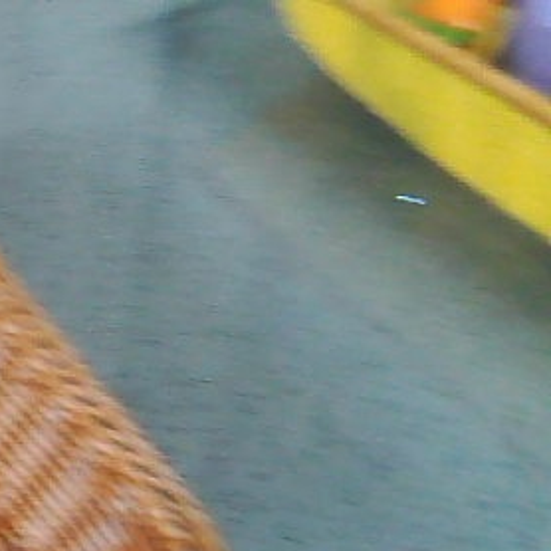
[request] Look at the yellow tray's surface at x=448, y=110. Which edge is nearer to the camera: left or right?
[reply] The right edge
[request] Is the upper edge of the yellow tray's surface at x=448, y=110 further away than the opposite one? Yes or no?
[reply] No
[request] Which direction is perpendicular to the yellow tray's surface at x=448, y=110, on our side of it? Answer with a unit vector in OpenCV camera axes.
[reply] x=-0.81, y=0.42, z=-0.42
